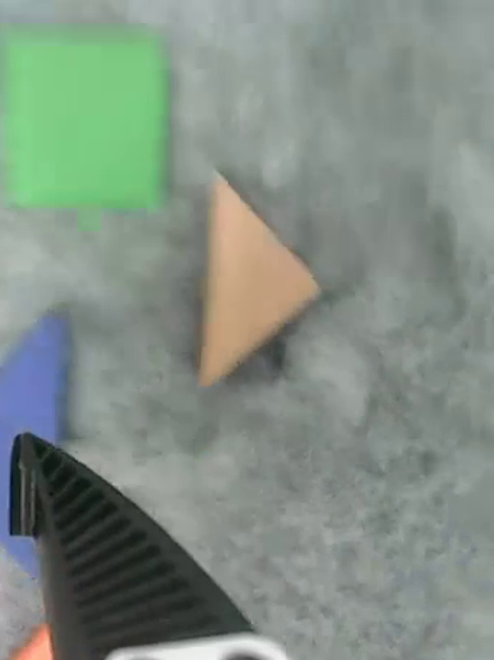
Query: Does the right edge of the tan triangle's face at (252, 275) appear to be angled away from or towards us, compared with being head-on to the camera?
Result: Away.
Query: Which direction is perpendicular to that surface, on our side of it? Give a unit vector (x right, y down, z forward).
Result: x=0.28, y=0.14, z=-0.95
